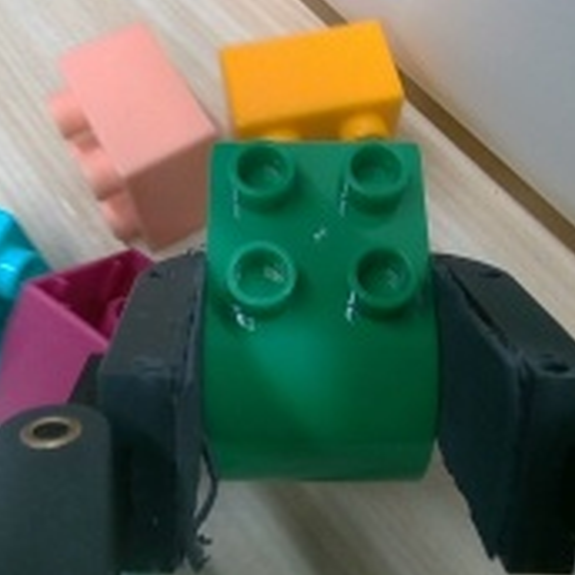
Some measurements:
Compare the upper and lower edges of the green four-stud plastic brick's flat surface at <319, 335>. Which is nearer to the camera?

Lower

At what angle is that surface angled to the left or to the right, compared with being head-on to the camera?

5 degrees right

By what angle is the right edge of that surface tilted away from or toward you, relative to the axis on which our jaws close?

1 degree toward

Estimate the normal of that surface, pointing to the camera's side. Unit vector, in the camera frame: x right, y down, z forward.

x=0.04, y=-0.21, z=-0.98

